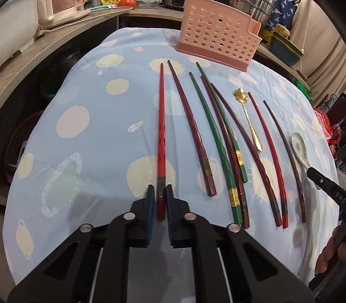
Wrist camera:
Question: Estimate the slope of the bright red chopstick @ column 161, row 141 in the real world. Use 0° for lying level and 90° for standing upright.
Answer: 0 degrees.

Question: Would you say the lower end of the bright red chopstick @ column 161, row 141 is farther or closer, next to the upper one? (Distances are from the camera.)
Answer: Closer.

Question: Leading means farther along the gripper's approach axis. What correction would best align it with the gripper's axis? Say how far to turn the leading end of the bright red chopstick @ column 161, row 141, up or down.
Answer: Turn it 48 degrees down.

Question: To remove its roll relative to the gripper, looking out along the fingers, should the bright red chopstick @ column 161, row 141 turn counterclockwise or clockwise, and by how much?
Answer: Turn it 1 degree counterclockwise.

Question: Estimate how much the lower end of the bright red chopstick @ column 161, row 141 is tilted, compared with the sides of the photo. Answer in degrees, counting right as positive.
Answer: 0

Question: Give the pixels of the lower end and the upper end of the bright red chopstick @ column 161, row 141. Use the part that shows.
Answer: column 160, row 220 and column 161, row 63

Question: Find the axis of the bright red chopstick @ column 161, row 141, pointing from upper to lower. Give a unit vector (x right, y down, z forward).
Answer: (0.03, 0.89, -0.45)

